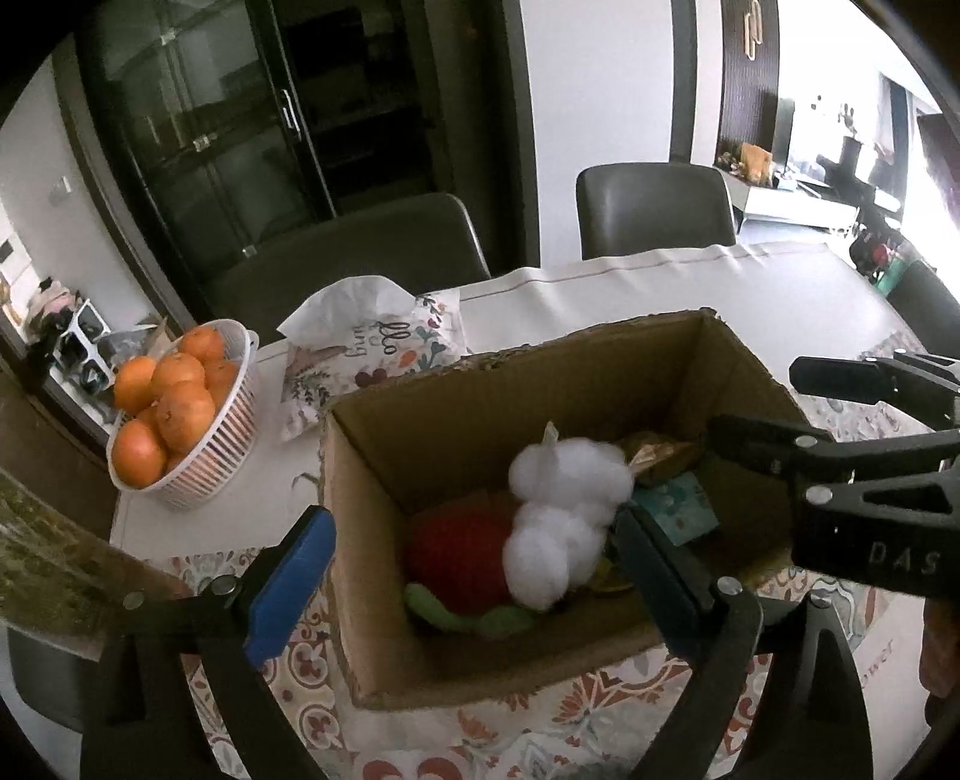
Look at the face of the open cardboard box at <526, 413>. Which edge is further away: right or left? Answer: right
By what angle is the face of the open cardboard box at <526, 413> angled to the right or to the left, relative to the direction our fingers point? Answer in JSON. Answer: {"direction": "right", "degrees": 15}
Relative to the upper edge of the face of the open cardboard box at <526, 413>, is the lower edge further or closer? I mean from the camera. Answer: further
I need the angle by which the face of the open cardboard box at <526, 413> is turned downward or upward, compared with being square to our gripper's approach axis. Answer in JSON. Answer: {"direction": "down", "degrees": 33}
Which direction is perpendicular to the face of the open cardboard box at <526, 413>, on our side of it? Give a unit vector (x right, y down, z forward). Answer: (0.23, 0.70, -0.68)
